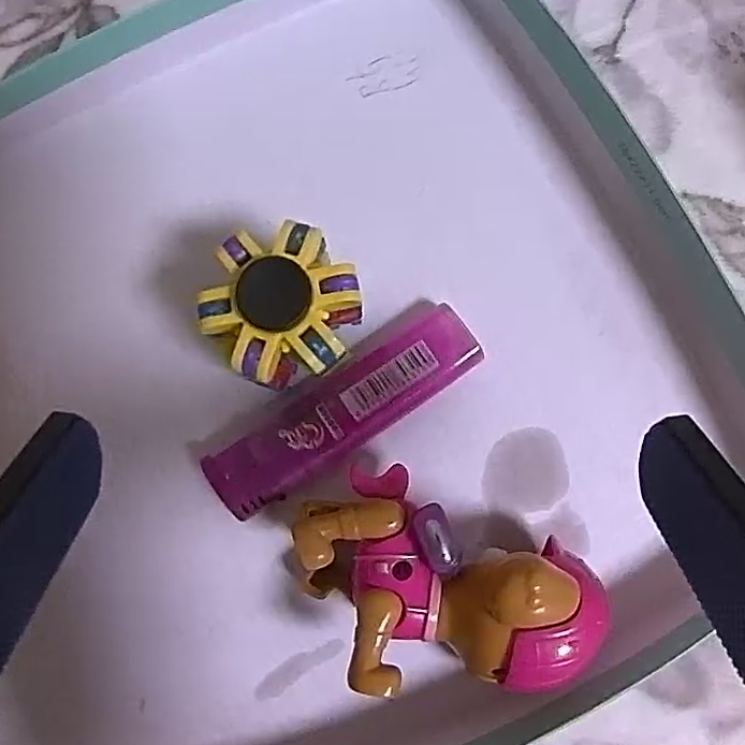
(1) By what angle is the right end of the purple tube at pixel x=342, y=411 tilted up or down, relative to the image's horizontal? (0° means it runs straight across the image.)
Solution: up by 38°
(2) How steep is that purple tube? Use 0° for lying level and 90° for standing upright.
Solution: 0°
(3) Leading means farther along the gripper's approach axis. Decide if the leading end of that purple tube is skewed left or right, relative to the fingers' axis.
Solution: right
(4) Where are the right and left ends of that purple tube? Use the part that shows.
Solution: x=460, y=316 and x=220, y=501
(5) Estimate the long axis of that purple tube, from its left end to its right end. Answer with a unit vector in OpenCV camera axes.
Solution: [0.78, -0.62, 0.07]
